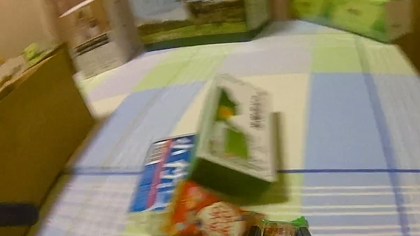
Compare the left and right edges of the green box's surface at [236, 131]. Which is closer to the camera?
left

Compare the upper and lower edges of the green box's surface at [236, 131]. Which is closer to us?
lower

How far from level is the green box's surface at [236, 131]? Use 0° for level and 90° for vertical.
38 deg

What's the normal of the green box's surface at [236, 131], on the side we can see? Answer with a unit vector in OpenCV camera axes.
x=0.36, y=-0.70, z=-0.62

